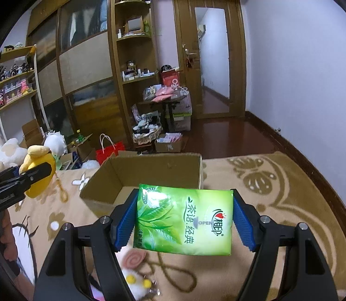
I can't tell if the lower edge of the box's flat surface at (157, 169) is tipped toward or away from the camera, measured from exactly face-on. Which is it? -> away
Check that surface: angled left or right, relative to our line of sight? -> left
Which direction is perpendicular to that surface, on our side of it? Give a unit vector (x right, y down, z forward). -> x=-0.20, y=0.50, z=-0.84
